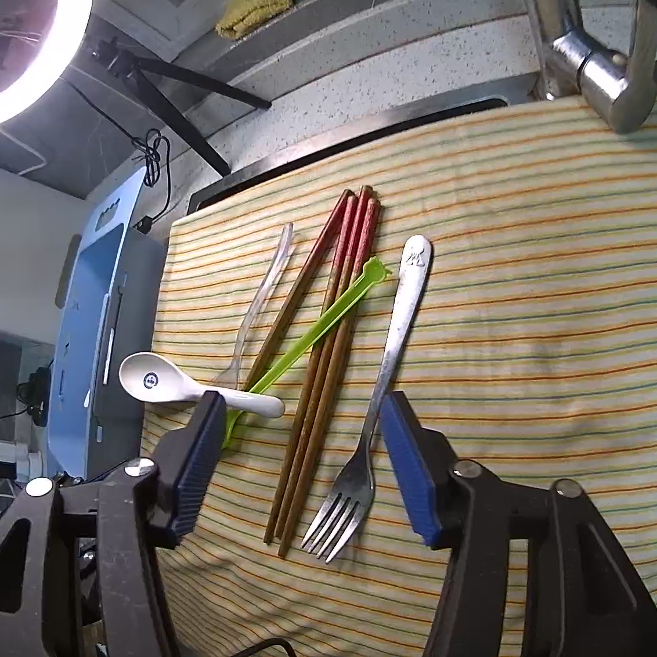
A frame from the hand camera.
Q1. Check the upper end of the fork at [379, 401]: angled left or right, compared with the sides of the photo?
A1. right

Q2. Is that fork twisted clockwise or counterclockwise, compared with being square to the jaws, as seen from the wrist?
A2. clockwise

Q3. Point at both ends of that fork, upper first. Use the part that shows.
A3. [419, 235] and [323, 561]

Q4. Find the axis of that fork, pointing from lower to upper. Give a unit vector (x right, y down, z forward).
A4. x=0.26, y=-0.96, z=0.06

